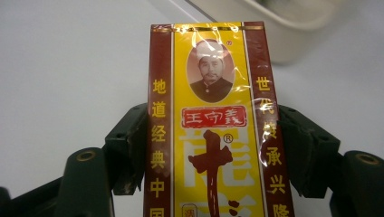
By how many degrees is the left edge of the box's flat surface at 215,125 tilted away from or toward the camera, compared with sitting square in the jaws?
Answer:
away from the camera by 4 degrees
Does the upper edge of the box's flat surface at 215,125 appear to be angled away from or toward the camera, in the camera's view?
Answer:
away from the camera
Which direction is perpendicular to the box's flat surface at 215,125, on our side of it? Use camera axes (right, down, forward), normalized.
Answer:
[-0.06, -0.24, -0.97]
